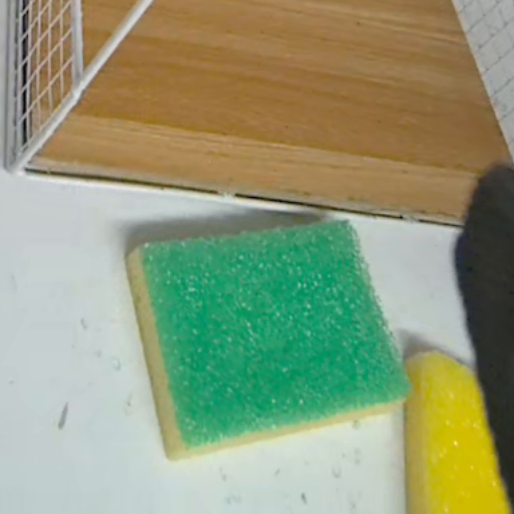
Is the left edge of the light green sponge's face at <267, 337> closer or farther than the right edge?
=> Closer
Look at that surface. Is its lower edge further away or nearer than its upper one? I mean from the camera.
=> Nearer
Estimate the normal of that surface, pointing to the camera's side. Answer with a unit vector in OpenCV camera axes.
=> [0.50, -0.32, -0.80]
